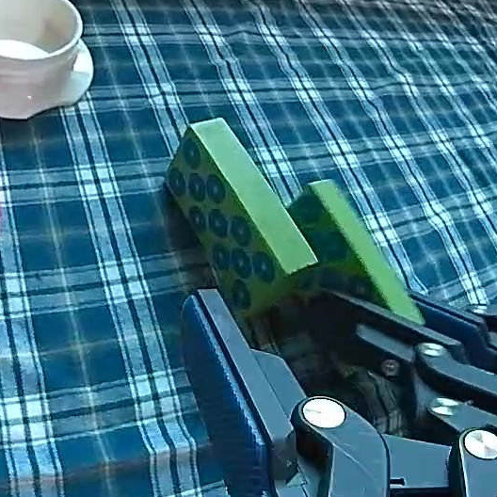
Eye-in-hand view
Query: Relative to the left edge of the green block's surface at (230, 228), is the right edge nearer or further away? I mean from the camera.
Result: Nearer
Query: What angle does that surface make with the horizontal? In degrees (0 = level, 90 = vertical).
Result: 86°
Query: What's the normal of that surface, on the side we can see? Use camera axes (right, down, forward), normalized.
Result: x=-0.73, y=0.24, z=-0.63
